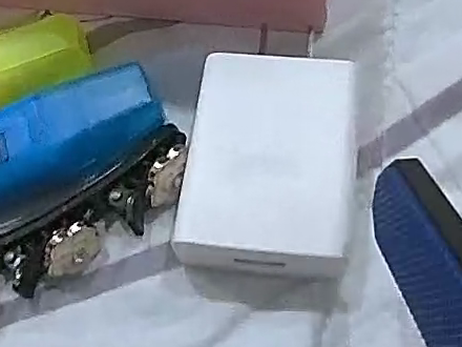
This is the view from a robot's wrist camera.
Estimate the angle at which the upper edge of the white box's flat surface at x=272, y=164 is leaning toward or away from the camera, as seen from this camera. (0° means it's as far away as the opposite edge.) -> 21 deg away from the camera
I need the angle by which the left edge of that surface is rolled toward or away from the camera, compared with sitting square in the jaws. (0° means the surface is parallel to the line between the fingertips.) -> 10 deg away from the camera
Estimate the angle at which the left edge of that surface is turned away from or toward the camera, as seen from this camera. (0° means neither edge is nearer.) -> 1 deg away from the camera
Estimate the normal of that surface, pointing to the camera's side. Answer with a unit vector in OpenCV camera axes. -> (-0.08, -0.34, -0.94)
